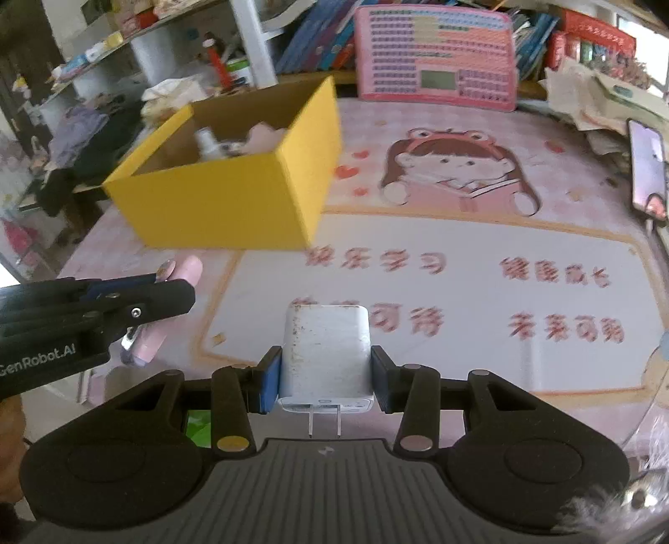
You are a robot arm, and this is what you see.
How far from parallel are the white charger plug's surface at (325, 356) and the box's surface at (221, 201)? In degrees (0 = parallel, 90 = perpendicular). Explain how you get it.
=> Normal (right, down, forward): x=0.03, y=-0.65, z=-0.76
Other normal: x=-0.17, y=0.79, z=-0.59
Result: 86 degrees
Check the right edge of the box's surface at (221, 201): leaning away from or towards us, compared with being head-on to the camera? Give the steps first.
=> Normal (right, down, forward): x=-0.17, y=0.79, z=-0.59
Result: towards us
